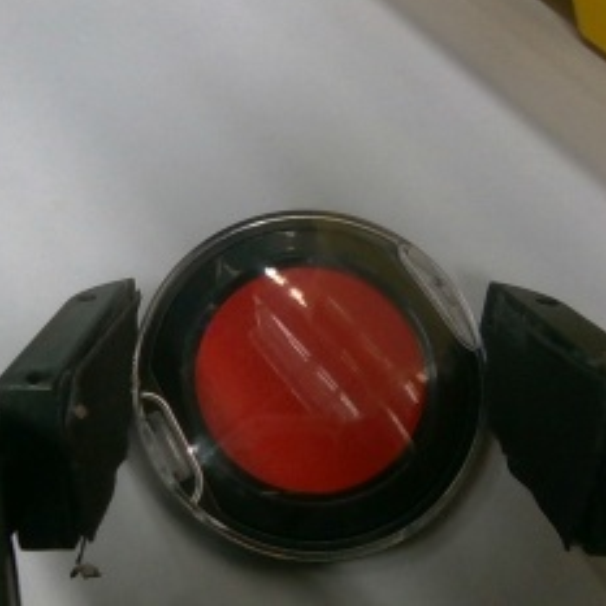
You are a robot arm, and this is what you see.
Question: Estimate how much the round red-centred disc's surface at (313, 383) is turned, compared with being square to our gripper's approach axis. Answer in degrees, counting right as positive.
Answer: -2

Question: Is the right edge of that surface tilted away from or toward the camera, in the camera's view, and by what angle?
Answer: Away by 5°.

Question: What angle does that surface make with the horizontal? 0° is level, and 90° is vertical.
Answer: 2°.

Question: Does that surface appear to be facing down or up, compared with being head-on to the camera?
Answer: Up.

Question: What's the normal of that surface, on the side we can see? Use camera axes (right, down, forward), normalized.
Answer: x=0.06, y=-0.32, z=-0.94

